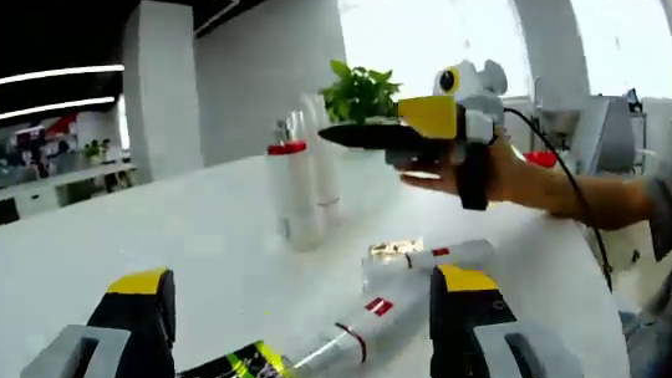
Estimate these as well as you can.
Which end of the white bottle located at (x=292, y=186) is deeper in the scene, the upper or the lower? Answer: Lower
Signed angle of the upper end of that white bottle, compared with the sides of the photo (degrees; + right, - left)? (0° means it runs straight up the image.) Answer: -9
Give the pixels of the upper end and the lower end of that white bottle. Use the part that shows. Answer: (x=282, y=121) and (x=303, y=251)
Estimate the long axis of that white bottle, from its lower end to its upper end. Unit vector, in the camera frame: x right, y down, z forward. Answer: [-0.13, -0.96, -0.23]
